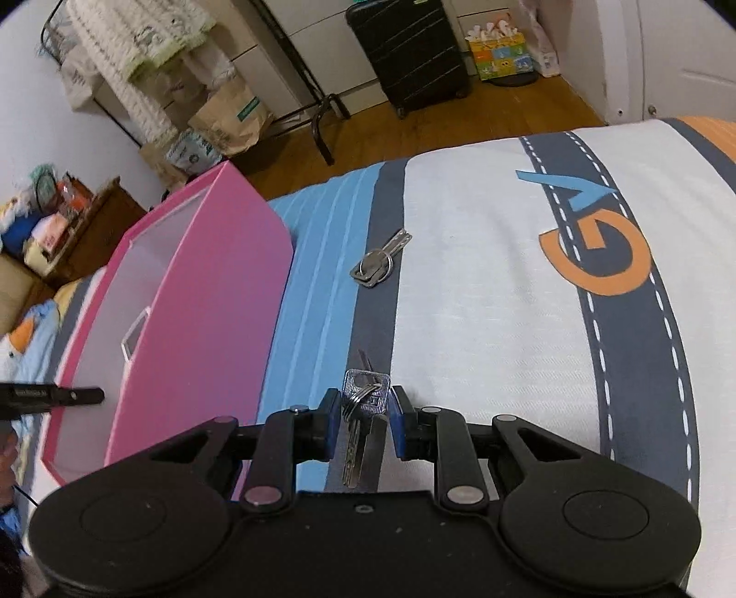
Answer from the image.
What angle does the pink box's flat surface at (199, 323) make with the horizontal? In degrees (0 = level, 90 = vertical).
87°
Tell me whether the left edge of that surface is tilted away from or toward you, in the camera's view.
Toward me
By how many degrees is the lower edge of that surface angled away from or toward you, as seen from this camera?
13° toward me
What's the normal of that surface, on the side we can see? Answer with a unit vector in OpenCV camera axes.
(0.89, -0.22, -0.40)
